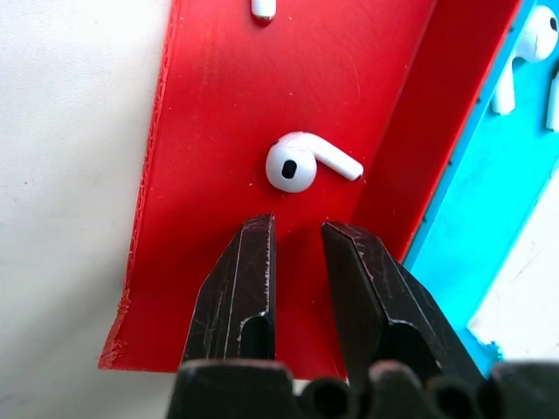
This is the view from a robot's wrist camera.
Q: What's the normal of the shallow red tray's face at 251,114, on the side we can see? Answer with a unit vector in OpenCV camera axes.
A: [0.21, 0.34, -0.92]
